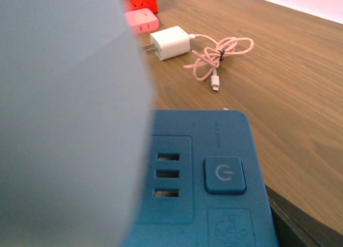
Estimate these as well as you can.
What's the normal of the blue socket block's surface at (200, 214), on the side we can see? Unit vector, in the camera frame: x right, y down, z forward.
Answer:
x=0.02, y=-0.61, z=-0.80
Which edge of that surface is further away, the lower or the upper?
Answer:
upper
